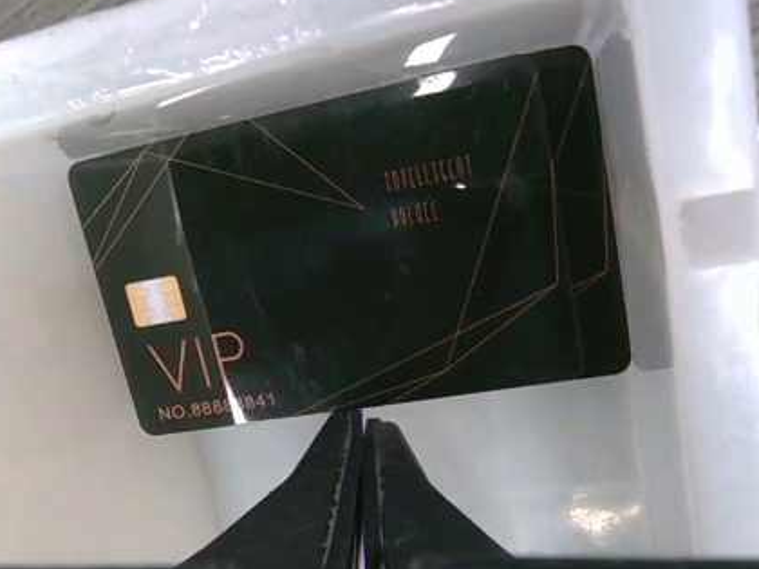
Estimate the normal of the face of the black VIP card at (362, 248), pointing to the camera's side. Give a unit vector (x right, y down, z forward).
(-0.20, 0.22, -0.96)

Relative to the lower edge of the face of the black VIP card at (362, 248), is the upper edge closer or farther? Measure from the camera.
closer

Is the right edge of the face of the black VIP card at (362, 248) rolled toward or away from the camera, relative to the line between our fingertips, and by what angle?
toward the camera by 12°

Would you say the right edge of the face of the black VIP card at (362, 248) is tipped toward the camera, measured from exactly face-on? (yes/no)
yes

